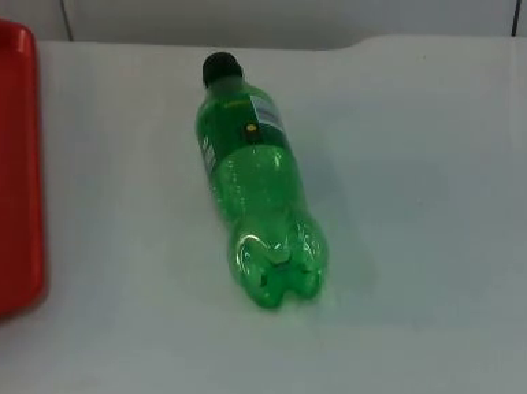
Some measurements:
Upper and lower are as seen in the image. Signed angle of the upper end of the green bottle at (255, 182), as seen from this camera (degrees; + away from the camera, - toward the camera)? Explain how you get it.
Ends: upper (217, 52); lower (291, 303)
Axis, lower to upper (right, down, forward): (-0.21, -0.69, 0.70)
Result: 47
